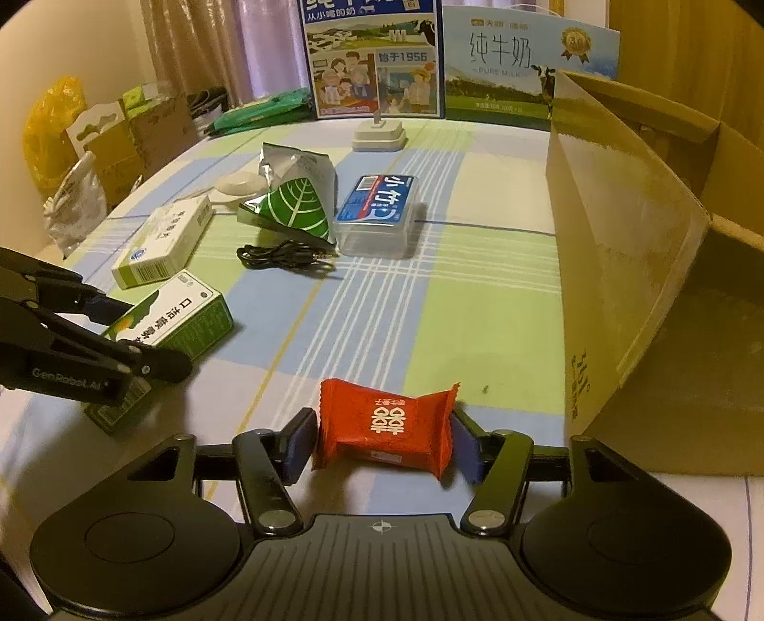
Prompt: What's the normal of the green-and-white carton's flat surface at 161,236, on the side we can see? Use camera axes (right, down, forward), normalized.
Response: (-0.06, -0.72, -0.69)

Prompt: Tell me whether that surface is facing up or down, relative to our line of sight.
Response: up

